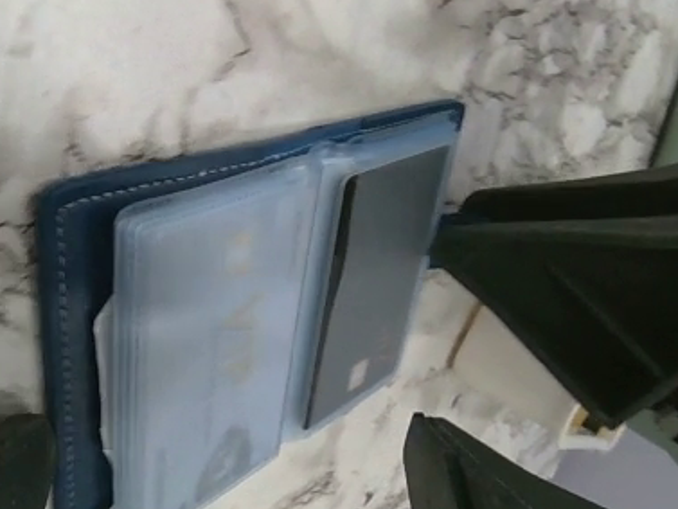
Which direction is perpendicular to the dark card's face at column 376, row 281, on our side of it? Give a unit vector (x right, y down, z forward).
[0.80, 0.36, -0.47]
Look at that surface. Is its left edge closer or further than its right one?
closer
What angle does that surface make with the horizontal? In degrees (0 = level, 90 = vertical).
1 degree
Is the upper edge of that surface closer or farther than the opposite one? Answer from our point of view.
closer
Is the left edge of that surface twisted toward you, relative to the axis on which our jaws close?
yes
